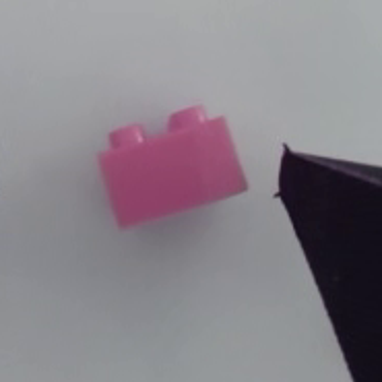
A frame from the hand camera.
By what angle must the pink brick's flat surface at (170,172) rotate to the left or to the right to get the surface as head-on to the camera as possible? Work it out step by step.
Normal (right, down, forward): x=0.11, y=0.04, z=-0.99
Result: turn it left by 4 deg
